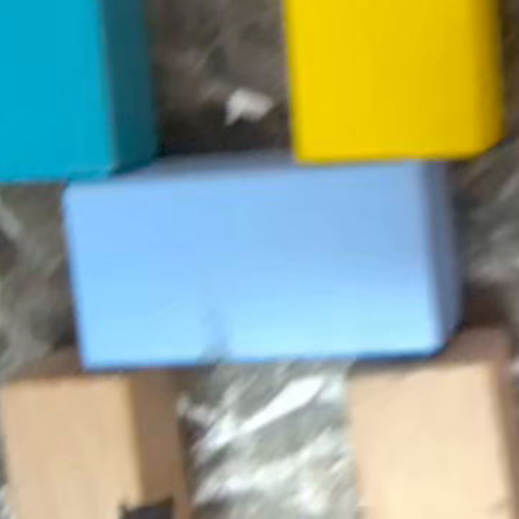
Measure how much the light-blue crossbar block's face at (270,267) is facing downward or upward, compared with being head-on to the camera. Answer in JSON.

{"direction": "down", "degrees": 20}

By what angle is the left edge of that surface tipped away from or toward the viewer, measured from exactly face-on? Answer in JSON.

{"direction": "away", "degrees": 26}

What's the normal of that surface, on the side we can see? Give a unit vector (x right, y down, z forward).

x=-0.43, y=0.31, z=-0.85

